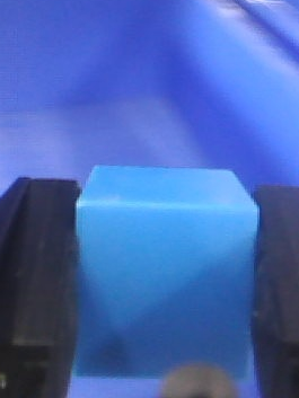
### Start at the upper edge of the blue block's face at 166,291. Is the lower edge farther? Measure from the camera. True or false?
true

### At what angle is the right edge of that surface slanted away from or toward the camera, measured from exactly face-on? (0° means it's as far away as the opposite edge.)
away by 2°

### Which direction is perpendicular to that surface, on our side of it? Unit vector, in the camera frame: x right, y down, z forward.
(0.01, 0.39, -0.92)

